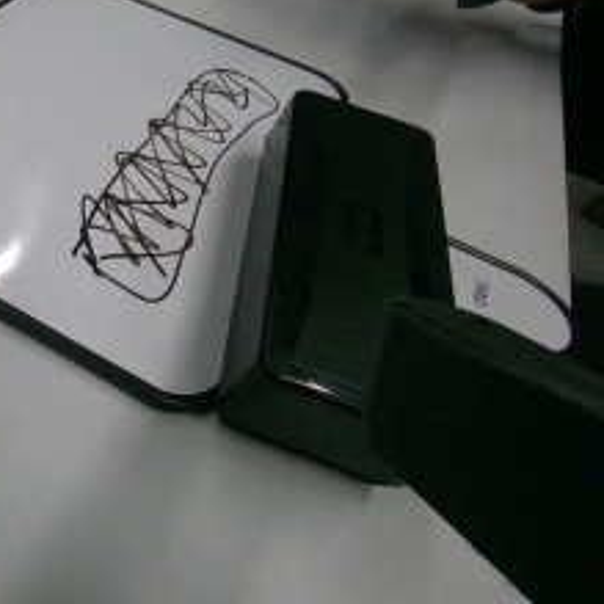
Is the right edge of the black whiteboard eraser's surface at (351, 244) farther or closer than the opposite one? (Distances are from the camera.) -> farther
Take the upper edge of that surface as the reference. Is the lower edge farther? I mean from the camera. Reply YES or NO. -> NO
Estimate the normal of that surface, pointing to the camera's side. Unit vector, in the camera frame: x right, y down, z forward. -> (0.45, -0.58, -0.68)
